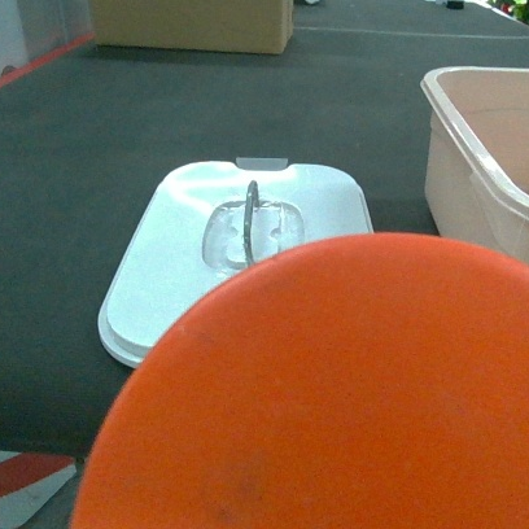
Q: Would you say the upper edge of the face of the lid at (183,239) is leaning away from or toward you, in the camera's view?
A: away
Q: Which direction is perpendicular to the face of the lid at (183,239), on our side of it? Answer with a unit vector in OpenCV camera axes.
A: [0.00, -0.81, -0.59]
